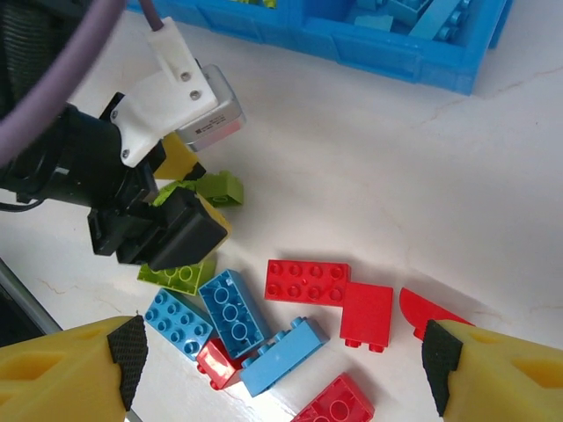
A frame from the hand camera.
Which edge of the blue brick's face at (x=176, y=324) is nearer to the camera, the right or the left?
The right edge.

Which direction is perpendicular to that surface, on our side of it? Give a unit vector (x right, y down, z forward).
[-0.32, -0.29, -0.90]

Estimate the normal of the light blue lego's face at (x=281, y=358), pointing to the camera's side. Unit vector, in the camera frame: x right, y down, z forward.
[-0.29, -0.25, -0.92]

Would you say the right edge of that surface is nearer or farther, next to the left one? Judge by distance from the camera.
Nearer.

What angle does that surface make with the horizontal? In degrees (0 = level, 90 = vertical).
2 deg.

